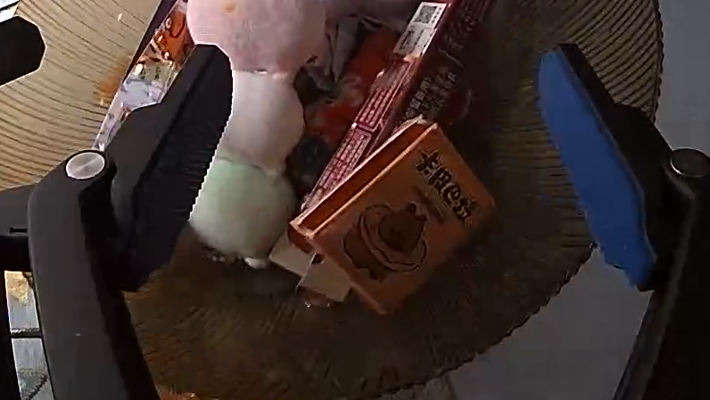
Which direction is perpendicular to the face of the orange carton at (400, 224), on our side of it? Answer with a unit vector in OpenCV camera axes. (0.32, 0.15, -0.94)
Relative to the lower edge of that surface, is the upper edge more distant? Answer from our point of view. No.
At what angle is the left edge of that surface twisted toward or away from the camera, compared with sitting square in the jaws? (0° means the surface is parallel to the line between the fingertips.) 21 degrees toward.
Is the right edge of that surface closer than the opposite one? No.
